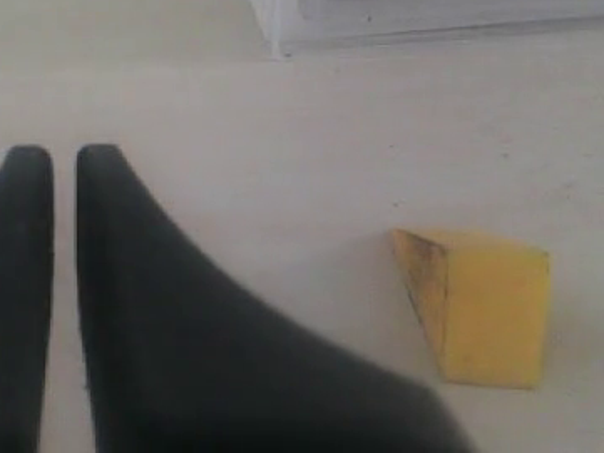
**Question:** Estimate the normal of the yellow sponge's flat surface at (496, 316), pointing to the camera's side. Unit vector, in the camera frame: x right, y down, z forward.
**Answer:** [0.06, 0.38, -0.92]

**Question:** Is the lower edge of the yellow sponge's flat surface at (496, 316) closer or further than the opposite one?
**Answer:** further

